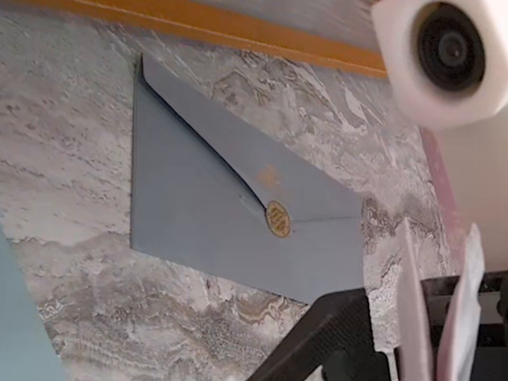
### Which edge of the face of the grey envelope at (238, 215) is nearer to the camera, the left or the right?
Left

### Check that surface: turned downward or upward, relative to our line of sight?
Up

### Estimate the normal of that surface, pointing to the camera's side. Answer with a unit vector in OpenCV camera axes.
x=0.72, y=-0.28, z=-0.64

